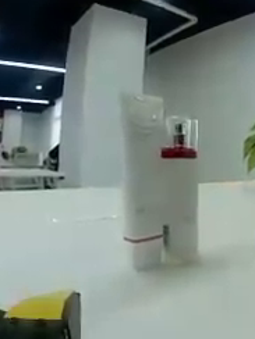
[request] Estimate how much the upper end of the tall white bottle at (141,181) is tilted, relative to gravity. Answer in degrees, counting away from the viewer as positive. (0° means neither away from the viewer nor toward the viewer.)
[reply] -1
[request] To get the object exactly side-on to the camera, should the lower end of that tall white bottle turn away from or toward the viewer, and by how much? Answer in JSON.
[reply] {"turn": "toward", "degrees": 6}
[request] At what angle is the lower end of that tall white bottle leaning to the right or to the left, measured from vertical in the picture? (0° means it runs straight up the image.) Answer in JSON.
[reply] {"direction": "right", "degrees": 2}
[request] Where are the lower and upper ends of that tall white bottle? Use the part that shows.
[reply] (146,270) and (140,93)
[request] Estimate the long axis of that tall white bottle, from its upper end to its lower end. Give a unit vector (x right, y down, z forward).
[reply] [0.03, 1.00, 0.05]
